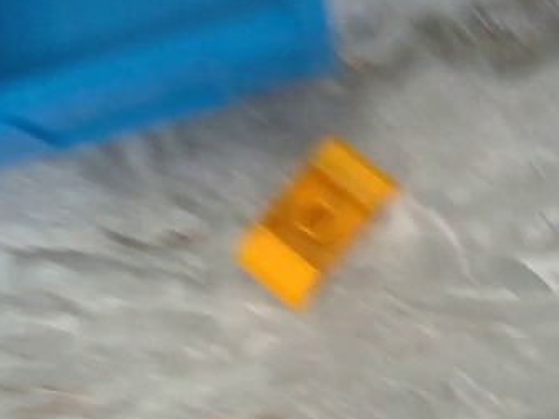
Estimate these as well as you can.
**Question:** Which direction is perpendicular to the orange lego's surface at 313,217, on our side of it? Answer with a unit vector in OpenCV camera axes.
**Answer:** x=-0.11, y=-0.23, z=-0.97

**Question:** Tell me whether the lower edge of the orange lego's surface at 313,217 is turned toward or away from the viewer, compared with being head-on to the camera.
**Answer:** toward the viewer

